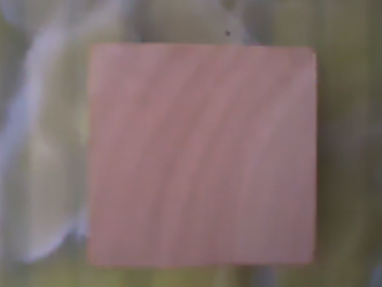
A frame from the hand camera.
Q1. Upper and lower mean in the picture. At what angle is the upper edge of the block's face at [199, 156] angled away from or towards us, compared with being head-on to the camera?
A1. Towards by 5 degrees

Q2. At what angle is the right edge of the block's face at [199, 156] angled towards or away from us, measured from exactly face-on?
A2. Away by 2 degrees

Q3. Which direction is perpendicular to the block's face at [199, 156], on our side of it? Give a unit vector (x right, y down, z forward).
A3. [0.02, 0.08, -1.00]

